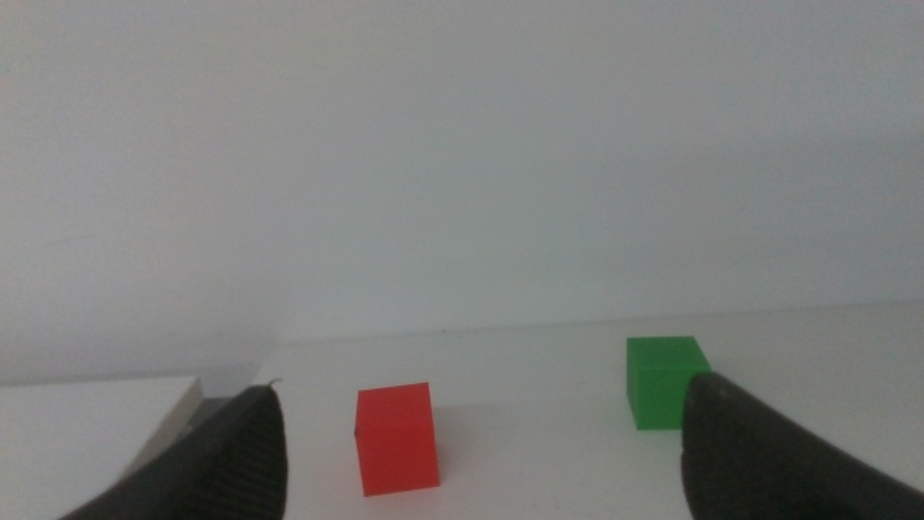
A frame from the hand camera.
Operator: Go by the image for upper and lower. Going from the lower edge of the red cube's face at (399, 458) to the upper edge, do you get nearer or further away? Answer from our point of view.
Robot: Nearer
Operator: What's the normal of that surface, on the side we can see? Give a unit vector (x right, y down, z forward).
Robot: [0.12, 0.34, -0.93]
